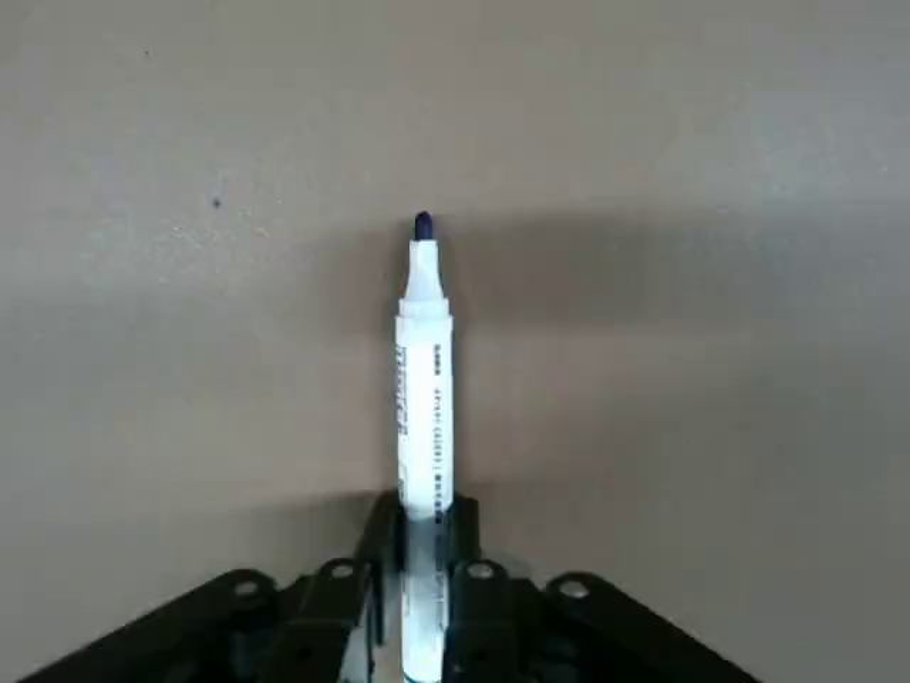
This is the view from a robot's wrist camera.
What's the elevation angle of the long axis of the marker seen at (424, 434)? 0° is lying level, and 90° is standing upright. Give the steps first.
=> Ends: upper (423, 212); lower (427, 682)
Axis, lower to upper (right, down, forward): (0.00, -1.00, -0.10)
Up: (0.02, 0.14, -0.99)
Result: 2°
